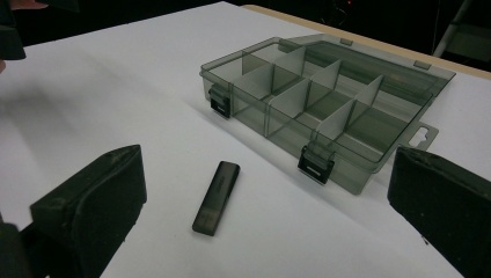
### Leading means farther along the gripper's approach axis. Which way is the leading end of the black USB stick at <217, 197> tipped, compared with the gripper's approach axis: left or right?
Right.

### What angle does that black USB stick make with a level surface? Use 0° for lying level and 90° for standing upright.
3°.

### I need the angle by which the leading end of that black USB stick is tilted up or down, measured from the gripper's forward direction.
28° up.

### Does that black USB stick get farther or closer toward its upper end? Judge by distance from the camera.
Farther.

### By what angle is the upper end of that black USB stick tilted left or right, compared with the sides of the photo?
23° right.

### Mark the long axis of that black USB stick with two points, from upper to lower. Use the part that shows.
<231, 163> and <201, 233>

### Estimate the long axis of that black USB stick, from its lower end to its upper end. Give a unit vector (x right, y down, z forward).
[0.28, -0.68, 0.68]

